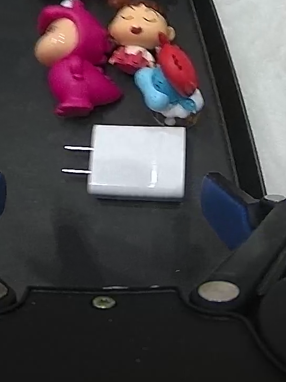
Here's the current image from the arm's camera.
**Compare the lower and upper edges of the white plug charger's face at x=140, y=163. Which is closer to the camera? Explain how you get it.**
Normal (right, down, forward): x=-0.07, y=-0.09, z=-0.99
Result: The lower edge.

